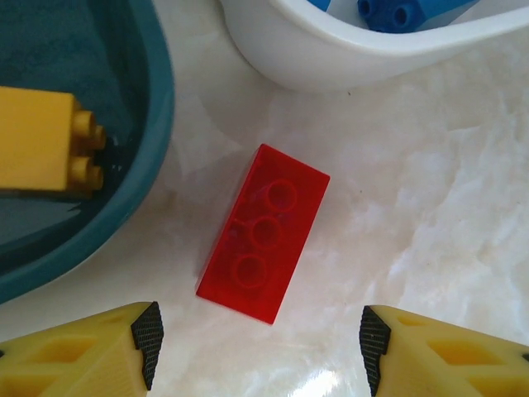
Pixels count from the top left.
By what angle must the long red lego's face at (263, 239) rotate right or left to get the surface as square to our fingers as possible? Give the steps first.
Normal (right, down, forward): [0.19, -0.10, -0.98]
Fingers: [-0.01, -0.43, 0.90]
Result: turn it 12° left
